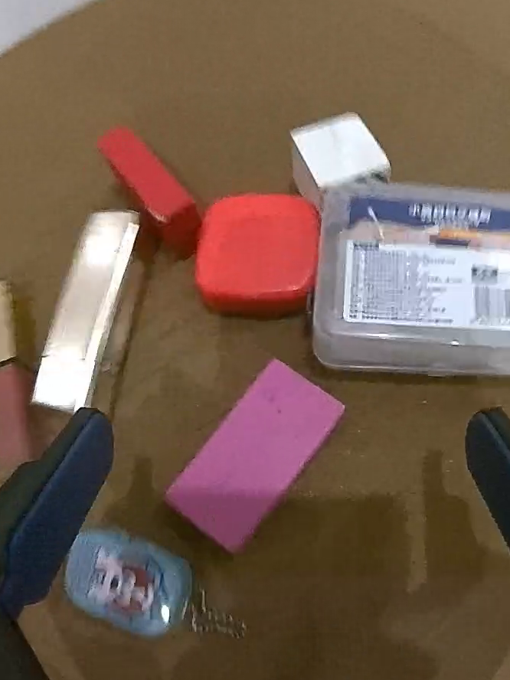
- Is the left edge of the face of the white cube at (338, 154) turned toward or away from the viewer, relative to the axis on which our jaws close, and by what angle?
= Away by 7 deg
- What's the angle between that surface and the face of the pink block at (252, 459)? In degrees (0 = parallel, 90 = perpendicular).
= 5 deg
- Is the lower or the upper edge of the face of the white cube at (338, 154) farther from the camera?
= Upper
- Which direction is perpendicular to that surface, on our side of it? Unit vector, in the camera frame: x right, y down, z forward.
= (-0.18, -0.34, -0.92)
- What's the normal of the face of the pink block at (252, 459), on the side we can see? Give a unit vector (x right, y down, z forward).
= (-0.11, -0.30, -0.95)
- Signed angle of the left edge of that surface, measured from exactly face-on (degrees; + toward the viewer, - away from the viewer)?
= -7
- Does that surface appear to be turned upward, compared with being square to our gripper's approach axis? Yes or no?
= Yes
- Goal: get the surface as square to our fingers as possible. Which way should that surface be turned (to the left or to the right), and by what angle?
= Turn it right by 4 deg
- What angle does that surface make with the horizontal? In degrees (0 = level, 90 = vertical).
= 2 deg
